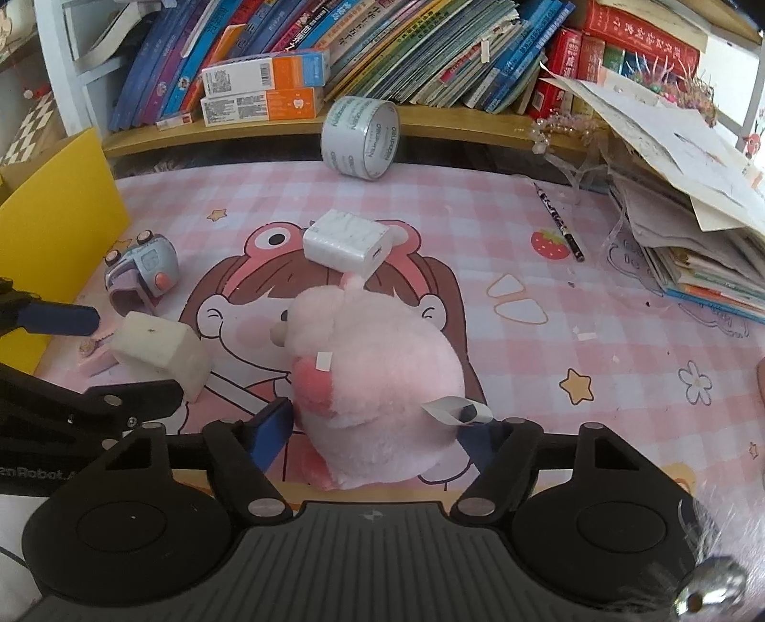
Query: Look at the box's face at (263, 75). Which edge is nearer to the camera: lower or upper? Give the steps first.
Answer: Normal (right, down, forward): (-0.03, 0.76, -0.65)
Result: Upper
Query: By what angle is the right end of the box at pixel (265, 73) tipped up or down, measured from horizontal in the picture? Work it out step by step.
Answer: Ends: right (330, 68); left (202, 83)
Result: 7° up
